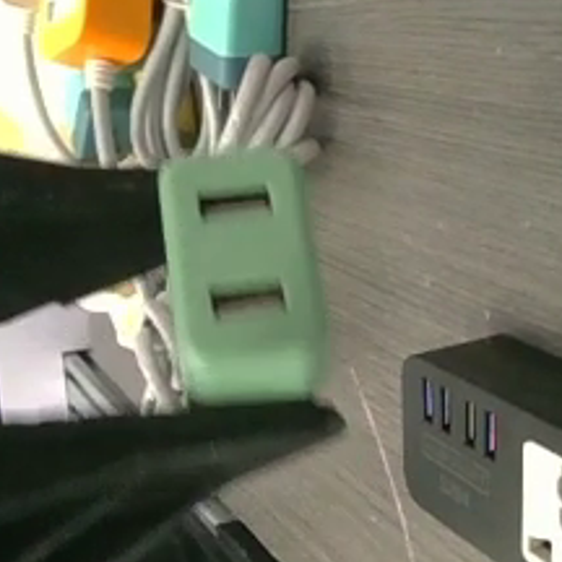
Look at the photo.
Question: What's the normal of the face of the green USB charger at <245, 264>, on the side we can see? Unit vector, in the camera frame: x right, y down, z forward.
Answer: x=-0.01, y=-0.34, z=-0.94

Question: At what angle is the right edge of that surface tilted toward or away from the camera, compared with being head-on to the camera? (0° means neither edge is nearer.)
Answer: 2° toward the camera

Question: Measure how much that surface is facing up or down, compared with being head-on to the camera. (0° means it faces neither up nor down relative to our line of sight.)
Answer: 21° up

